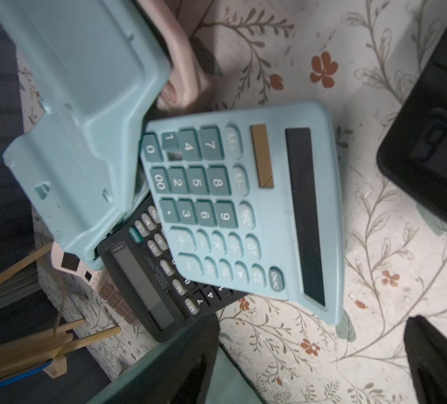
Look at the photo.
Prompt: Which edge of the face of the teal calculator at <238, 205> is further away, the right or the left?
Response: Left.

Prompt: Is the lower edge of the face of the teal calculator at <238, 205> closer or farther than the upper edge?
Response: Farther.

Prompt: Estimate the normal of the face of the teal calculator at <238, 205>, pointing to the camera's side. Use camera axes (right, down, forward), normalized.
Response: [-0.64, 0.35, -0.68]

